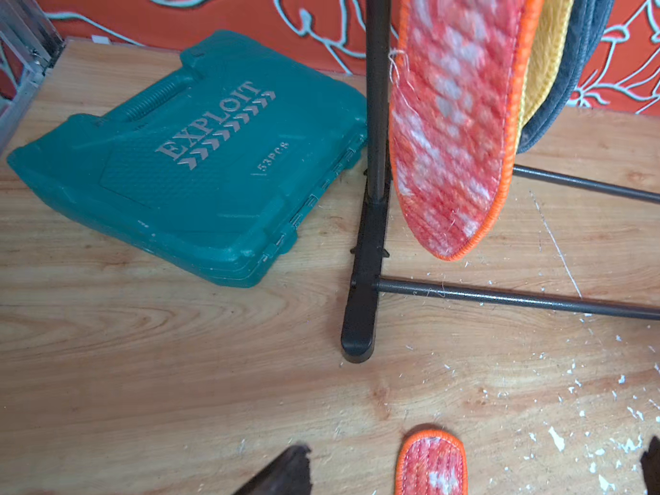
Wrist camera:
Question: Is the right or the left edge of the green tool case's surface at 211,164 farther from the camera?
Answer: The left edge.

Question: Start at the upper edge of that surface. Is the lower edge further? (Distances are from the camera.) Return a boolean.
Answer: False

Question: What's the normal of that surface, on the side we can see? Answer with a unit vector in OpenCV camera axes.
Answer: (-0.09, -0.54, -0.84)

